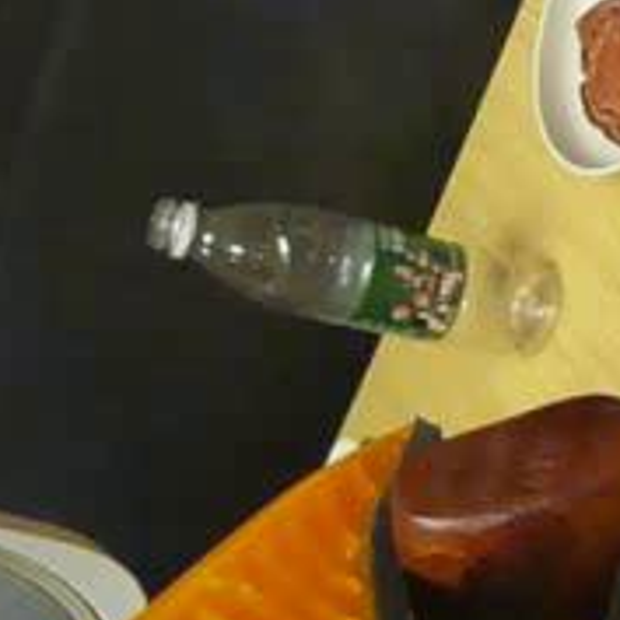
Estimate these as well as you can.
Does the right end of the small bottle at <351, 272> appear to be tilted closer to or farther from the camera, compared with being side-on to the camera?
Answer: Farther.
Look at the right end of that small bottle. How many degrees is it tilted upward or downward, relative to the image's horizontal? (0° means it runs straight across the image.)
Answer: Down by 12 deg.
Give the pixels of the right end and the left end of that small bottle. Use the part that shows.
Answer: <556, 313> and <147, 223>
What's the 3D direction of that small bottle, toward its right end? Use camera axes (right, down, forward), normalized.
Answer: (0.95, 0.23, 0.20)
